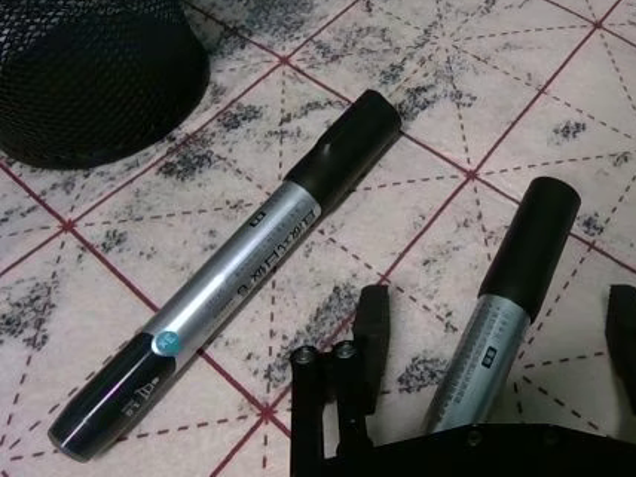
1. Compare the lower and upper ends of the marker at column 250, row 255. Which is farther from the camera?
The upper end
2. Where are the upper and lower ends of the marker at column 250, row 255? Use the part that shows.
column 390, row 104 and column 65, row 454
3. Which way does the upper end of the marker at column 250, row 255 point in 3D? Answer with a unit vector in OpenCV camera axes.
(0.63, -0.74, 0.23)
